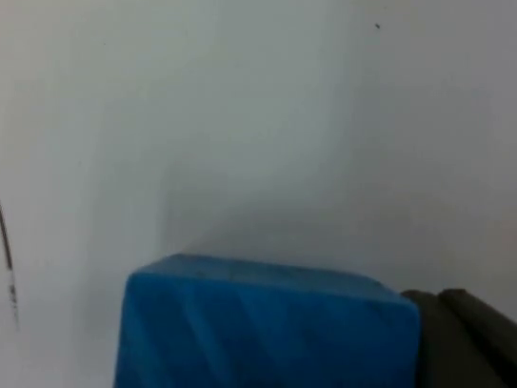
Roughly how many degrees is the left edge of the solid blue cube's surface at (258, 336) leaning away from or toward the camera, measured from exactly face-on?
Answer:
Away from the camera by 5 degrees
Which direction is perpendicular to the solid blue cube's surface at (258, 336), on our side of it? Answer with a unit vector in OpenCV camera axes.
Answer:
[-0.08, -0.11, -0.99]
